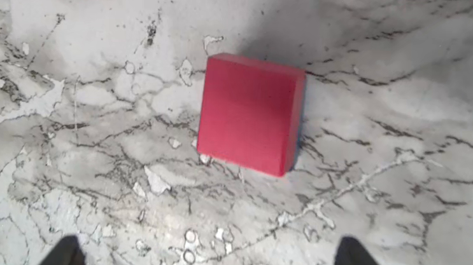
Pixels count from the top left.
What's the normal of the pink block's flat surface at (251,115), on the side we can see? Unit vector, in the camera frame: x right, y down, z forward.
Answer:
(-0.32, 0.24, -0.92)
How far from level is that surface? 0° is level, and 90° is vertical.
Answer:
1 deg
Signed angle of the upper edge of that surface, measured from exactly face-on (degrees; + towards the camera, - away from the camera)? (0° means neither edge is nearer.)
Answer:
12
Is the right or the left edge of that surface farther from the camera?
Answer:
left
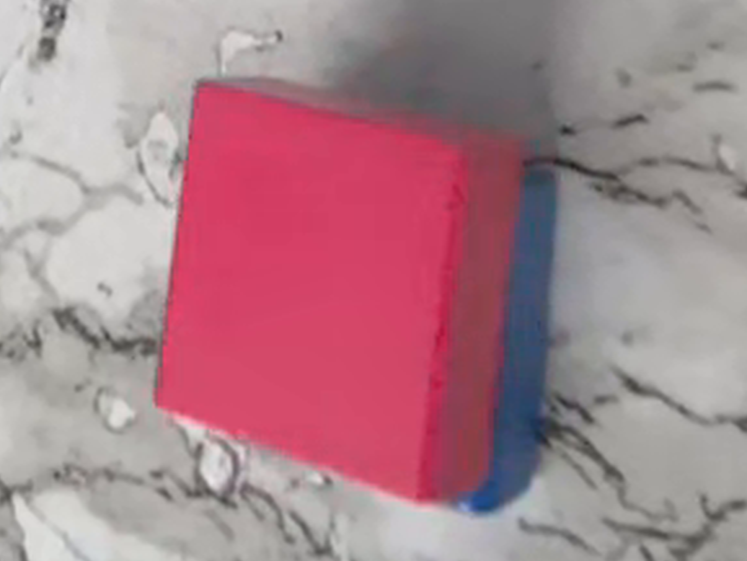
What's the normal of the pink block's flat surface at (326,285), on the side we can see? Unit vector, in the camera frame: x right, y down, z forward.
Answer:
(-0.41, 0.10, -0.90)
